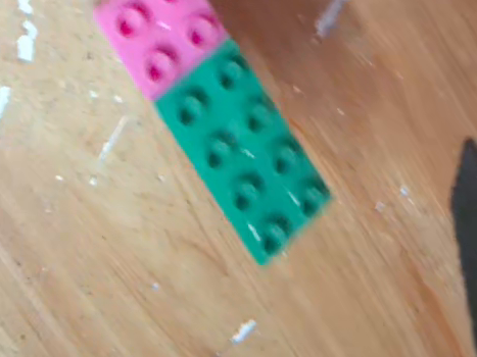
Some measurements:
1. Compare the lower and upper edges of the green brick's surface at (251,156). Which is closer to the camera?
the upper edge
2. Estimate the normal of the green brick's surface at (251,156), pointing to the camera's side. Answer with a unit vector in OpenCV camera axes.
x=0.27, y=0.38, z=-0.88
